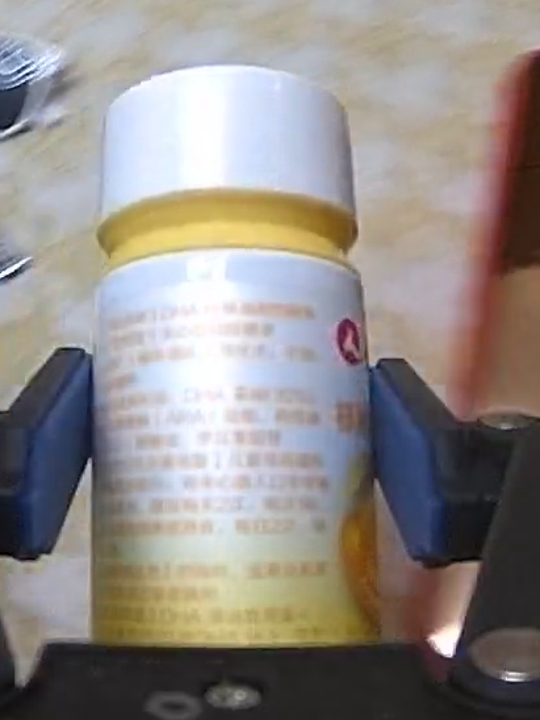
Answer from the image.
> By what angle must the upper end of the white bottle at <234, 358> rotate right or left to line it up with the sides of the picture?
Turn it 1° right.
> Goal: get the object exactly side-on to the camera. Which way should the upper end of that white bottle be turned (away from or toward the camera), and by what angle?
Turn it 18° toward the camera.
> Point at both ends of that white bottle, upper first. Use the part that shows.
<227, 67> and <240, 647>
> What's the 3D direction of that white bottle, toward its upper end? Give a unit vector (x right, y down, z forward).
[-0.03, -0.96, 0.28]
